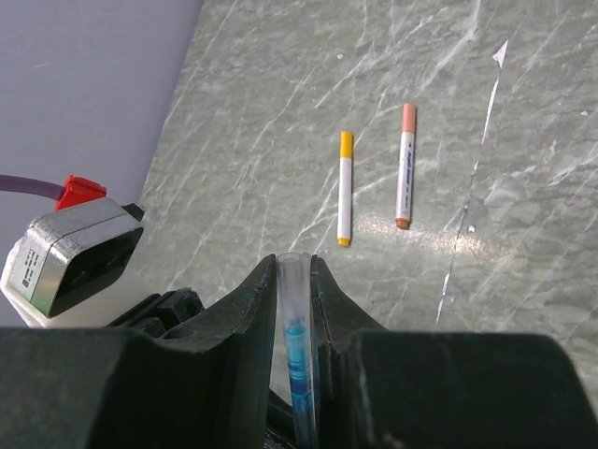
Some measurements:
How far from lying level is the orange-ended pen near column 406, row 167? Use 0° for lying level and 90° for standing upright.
0°
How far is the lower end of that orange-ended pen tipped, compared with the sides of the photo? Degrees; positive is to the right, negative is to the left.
-3
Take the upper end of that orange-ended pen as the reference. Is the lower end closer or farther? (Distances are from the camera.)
closer
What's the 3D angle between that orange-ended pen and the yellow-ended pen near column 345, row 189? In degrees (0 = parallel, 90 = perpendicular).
4°
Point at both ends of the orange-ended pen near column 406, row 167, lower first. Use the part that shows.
column 402, row 228 and column 409, row 104
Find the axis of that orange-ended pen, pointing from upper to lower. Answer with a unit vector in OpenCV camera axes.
(-0.11, 0.98, -0.18)
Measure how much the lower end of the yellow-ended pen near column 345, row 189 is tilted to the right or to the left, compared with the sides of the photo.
to the left by 2°
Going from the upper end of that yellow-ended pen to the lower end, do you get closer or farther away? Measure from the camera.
closer
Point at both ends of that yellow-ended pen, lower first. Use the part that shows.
column 343, row 246 and column 347, row 131
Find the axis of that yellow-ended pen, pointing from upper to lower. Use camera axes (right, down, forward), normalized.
(-0.06, 0.97, -0.23)
